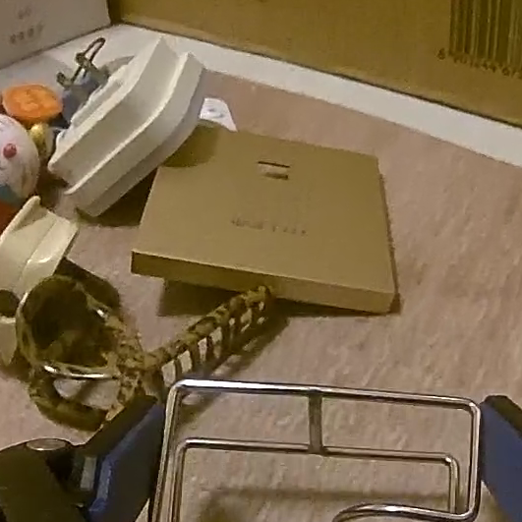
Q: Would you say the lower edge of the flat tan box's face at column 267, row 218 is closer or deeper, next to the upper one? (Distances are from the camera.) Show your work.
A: Normal (right, down, forward): x=0.17, y=-0.74, z=-0.65
Result: Closer.
